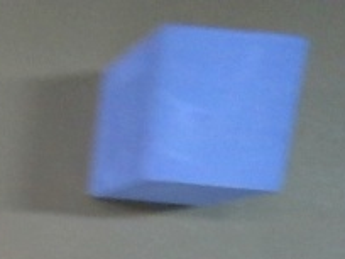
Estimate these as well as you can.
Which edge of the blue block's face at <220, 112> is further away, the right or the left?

right

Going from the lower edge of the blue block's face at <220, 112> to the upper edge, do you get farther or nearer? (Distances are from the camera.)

farther

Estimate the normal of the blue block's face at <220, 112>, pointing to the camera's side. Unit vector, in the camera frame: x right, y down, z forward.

(0.47, -0.13, -0.87)

